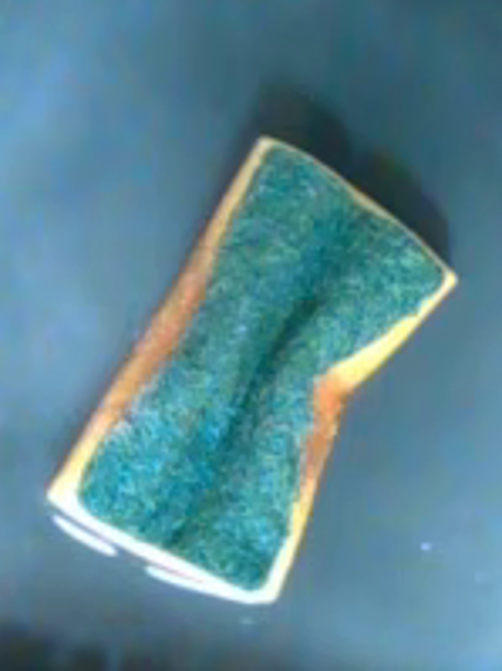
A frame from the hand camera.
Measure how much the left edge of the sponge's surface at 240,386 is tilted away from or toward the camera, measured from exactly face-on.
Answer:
Toward by 3°.
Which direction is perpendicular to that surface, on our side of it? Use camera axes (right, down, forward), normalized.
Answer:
x=0.05, y=-0.03, z=-1.00
